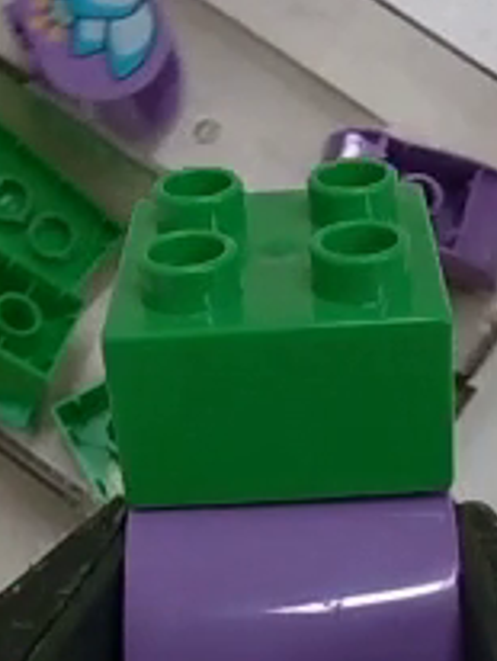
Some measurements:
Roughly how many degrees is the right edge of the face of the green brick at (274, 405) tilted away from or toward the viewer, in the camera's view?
Toward the viewer by 4°
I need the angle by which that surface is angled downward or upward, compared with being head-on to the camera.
Downward by 26°
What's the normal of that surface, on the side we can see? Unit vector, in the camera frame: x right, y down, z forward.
(-0.07, 0.38, -0.92)
